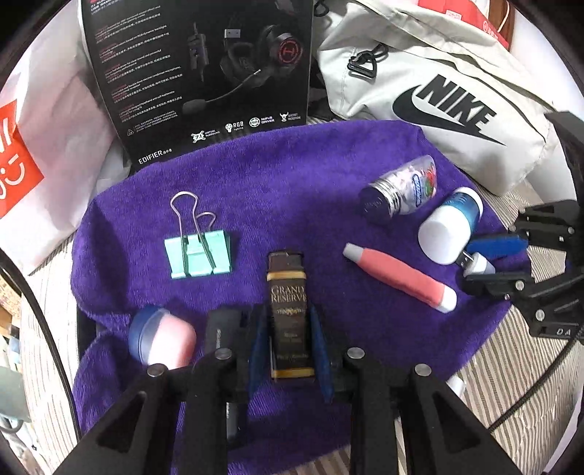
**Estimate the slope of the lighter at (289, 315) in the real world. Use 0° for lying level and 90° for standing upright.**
0 degrees.

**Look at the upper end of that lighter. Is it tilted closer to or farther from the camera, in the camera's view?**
Farther.

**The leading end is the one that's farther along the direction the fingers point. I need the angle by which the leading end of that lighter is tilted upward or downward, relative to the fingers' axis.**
46 degrees up.

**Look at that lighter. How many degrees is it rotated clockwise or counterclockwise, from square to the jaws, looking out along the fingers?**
3 degrees CCW.

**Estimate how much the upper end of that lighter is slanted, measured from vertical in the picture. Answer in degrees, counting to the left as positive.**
2

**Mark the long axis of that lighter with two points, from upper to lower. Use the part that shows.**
(286, 250) and (291, 379)

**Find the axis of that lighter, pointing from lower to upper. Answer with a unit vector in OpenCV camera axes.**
(-0.04, -0.84, 0.54)

